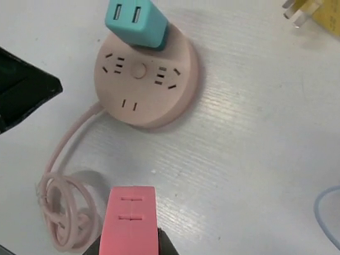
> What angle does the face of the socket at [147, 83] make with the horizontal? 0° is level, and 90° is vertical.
1 degree
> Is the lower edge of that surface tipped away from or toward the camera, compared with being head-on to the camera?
toward the camera
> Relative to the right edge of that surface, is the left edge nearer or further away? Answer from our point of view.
further away
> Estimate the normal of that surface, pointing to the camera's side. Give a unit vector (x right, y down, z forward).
[-0.32, -0.13, -0.94]
